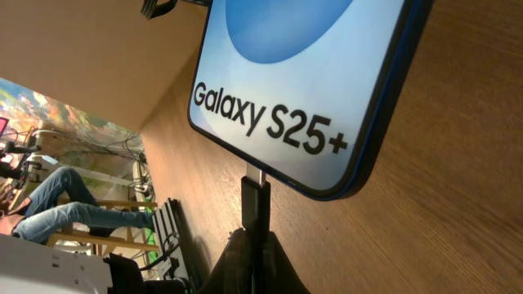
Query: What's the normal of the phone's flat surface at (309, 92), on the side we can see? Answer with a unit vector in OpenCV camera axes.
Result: (-0.70, -0.09, -0.71)
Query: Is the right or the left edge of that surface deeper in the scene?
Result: left
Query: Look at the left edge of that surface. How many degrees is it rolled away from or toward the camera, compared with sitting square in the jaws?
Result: away by 44°
